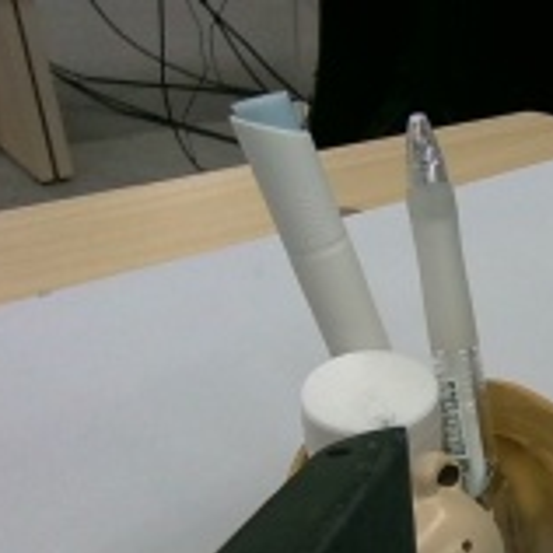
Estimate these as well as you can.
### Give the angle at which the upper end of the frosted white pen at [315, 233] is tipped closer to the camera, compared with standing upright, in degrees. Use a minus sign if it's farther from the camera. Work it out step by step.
Ends: upper [260, 96]; lower [364, 356]
Axis, lower to upper (right, down, forward): [-0.35, -0.93, -0.13]
Up: [-0.01, -0.83, -0.56]
Result: -25

